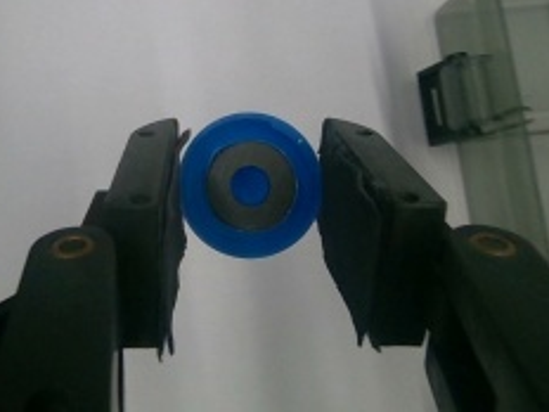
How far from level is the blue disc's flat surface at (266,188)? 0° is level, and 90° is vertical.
9°
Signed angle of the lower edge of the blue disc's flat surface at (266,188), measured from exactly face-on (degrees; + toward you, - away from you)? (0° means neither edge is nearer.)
-7
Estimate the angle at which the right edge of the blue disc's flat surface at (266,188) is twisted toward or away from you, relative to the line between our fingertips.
away by 1°
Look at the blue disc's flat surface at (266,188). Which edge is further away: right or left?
right
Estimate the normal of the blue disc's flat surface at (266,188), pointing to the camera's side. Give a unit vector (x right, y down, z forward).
[0.16, 0.15, -0.97]
